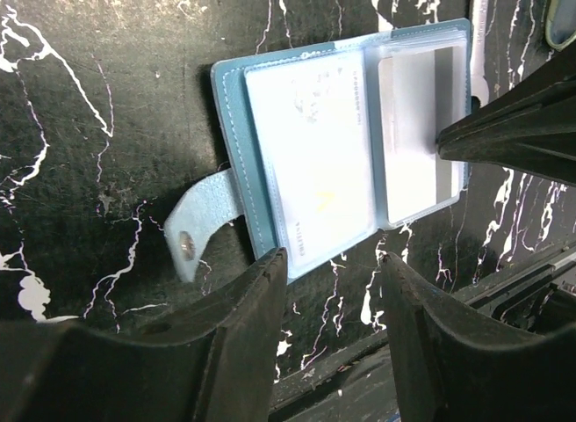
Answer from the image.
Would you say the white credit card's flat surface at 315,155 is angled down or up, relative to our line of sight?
down

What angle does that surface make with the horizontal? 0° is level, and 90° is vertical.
1 degree

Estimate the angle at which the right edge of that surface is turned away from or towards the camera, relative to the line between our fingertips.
39 degrees away from the camera

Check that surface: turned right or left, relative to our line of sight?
right

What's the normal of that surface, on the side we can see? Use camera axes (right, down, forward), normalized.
x=0.53, y=0.28, z=-0.80

